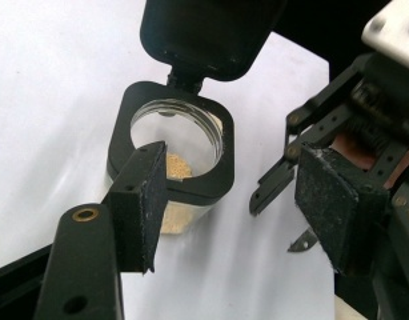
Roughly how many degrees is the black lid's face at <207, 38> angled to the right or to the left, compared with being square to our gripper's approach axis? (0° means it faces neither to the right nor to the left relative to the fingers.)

To the left by 2°

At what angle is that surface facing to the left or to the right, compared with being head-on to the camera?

To the left by 1°

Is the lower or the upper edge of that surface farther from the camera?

The lower edge

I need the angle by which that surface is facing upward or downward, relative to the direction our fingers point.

Downward by 32°

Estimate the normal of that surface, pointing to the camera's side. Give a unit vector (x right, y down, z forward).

(-0.03, 0.77, -0.64)

